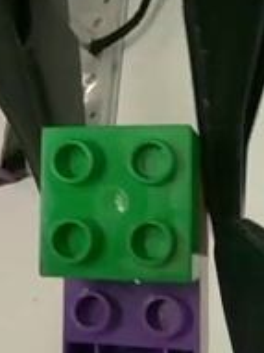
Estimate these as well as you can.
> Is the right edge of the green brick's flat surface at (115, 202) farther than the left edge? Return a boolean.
False
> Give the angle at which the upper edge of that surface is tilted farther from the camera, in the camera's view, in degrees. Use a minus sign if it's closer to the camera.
3
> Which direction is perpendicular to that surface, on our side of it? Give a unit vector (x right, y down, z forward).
x=-0.16, y=-0.09, z=-0.98
